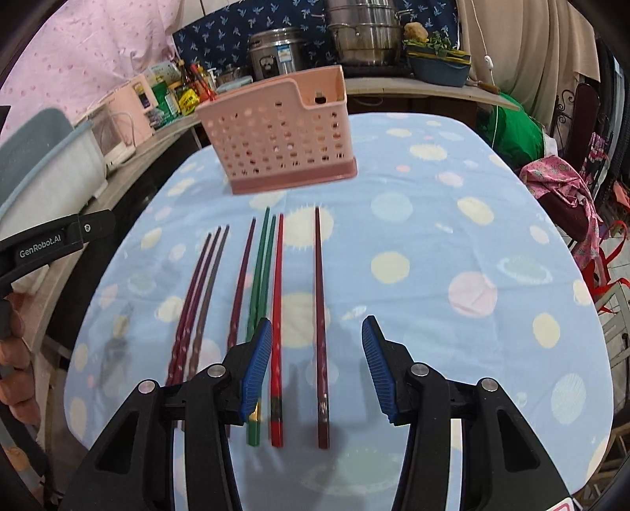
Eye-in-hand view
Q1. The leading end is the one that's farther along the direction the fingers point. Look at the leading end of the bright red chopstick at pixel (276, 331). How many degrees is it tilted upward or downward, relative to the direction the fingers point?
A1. upward by 36°

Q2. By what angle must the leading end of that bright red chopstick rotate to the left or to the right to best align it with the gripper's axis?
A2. turn it to the right by 4°

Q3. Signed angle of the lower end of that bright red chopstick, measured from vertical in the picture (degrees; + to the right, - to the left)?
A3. -1

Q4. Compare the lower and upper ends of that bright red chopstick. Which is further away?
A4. the upper end

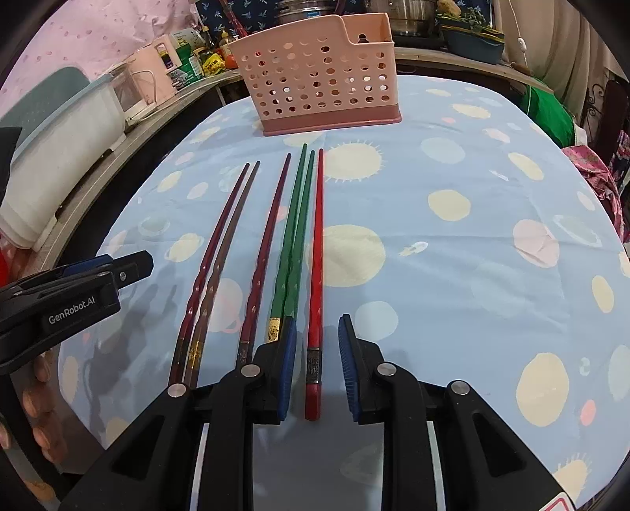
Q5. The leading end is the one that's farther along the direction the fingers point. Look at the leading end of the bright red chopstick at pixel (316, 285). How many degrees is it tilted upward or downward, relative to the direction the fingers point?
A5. upward by 41°

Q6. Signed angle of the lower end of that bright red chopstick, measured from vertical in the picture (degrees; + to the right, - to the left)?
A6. -2

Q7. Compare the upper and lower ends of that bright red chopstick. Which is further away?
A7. the upper end

